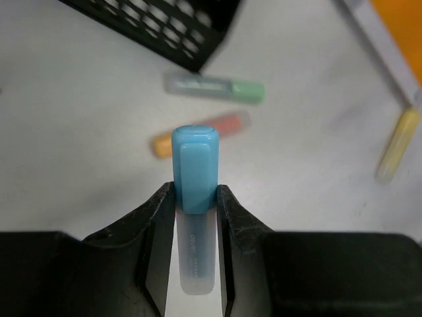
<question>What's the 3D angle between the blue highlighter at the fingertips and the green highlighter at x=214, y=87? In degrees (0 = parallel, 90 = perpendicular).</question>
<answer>81 degrees.</answer>
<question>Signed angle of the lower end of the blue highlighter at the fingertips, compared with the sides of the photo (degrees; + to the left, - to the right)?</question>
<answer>-1</answer>
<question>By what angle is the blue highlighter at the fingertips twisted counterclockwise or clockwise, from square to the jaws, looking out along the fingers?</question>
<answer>0 degrees.</answer>
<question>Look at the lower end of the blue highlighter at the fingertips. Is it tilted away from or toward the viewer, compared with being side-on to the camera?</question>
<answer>Away from the viewer.</answer>
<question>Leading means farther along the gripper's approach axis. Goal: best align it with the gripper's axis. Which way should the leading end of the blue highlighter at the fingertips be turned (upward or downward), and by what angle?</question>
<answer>Turn it downward by 68 degrees.</answer>
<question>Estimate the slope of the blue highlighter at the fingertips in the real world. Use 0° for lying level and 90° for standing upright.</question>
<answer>30 degrees.</answer>
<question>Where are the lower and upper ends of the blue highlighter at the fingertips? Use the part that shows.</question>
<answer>x=198, y=294 and x=194, y=125</answer>
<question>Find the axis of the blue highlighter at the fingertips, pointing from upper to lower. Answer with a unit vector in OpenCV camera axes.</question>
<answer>[-0.01, 0.88, 0.48]</answer>
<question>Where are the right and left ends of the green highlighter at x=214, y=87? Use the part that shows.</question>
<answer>x=264, y=94 and x=165, y=81</answer>
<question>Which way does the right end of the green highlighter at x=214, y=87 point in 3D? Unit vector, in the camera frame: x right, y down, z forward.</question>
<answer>[0.97, 0.07, 0.22]</answer>
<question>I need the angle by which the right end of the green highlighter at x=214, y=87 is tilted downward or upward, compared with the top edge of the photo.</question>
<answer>Downward by 7 degrees.</answer>
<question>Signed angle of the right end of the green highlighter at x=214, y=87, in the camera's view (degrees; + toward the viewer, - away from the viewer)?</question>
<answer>-12</answer>
